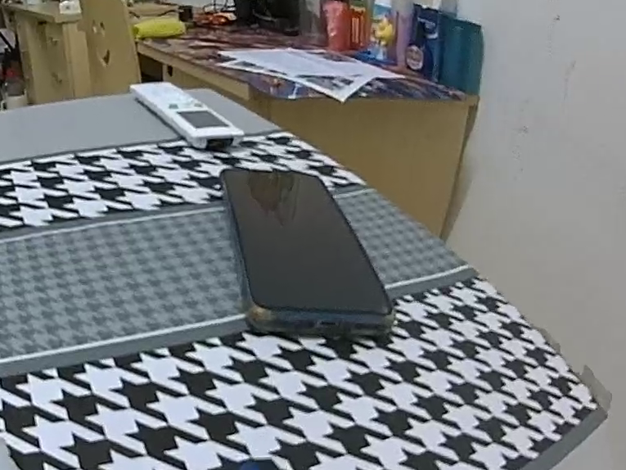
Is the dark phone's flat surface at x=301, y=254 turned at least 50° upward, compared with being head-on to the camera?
Yes.
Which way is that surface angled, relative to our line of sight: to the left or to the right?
Right.
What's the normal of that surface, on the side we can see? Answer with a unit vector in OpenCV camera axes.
[0.19, -0.86, -0.47]
